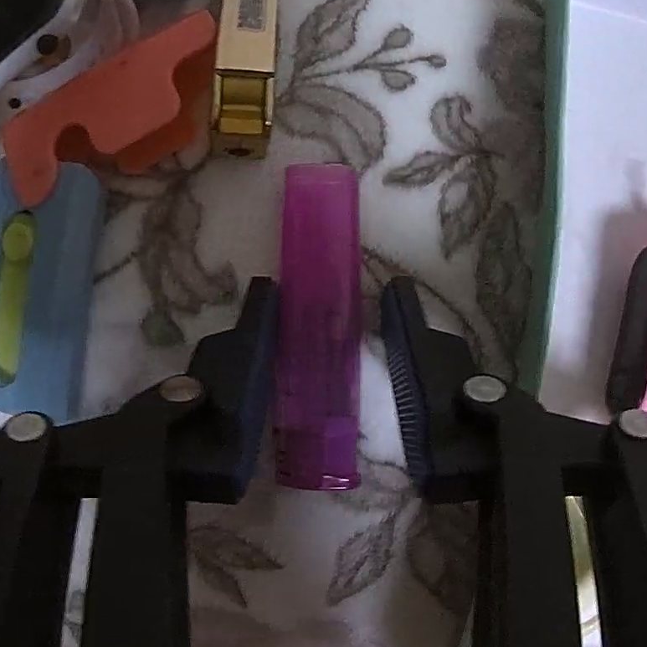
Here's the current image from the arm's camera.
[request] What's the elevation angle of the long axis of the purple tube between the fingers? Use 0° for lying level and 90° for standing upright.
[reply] 2 degrees
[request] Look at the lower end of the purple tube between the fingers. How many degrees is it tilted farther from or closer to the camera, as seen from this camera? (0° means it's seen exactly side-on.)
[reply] closer to the camera by 4 degrees
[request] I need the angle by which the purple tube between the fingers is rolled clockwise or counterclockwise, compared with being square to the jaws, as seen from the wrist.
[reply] counterclockwise by 1 degree
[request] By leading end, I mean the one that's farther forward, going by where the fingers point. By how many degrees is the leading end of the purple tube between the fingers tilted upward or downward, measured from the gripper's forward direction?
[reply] upward by 53 degrees
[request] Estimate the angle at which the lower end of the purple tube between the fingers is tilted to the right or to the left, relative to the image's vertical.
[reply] 0 degrees
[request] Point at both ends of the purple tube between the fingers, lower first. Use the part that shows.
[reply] x=320, y=490 and x=317, y=164
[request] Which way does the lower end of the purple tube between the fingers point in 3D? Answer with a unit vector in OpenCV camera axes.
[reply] (0.01, 1.00, -0.07)
